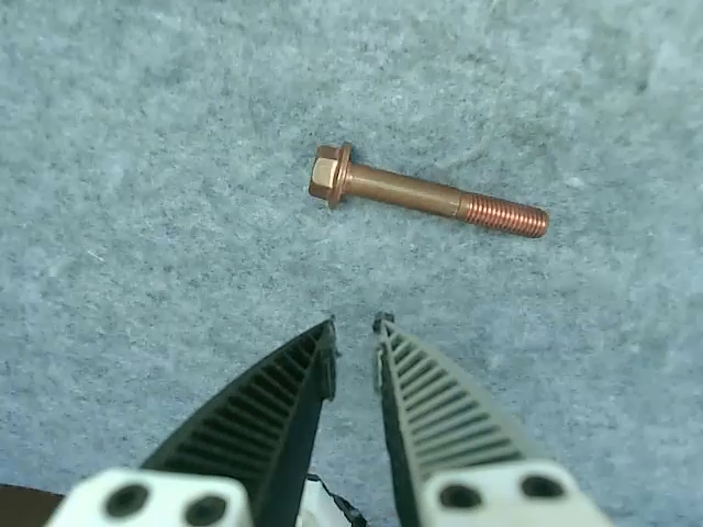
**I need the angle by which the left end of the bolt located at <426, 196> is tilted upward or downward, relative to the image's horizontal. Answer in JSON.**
{"direction": "up", "degrees": 14}

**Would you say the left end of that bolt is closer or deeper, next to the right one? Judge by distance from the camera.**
closer

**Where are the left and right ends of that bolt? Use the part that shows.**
<312, 168> and <548, 226>

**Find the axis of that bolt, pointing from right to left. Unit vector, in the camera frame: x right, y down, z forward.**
x=-0.97, y=-0.21, z=-0.15

